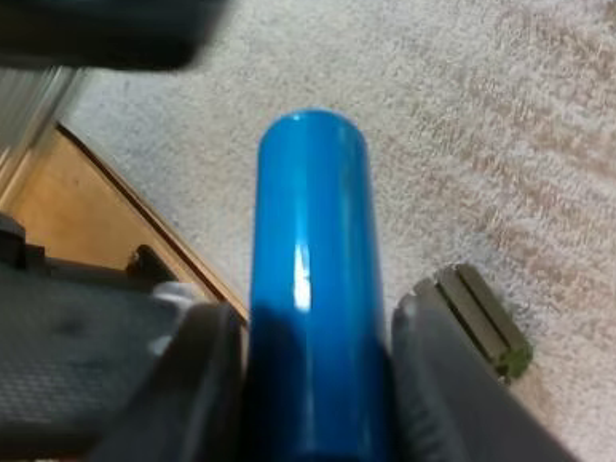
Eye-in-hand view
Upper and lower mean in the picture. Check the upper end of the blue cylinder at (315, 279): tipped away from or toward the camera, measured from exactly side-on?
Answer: away
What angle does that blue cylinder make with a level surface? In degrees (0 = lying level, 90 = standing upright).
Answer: 26°
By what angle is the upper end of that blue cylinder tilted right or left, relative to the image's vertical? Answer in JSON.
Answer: {"direction": "left", "degrees": 2}
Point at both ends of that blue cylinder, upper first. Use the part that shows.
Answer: (310, 111) and (321, 461)
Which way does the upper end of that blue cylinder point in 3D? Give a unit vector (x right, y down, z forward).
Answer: [-0.01, -0.69, 0.73]
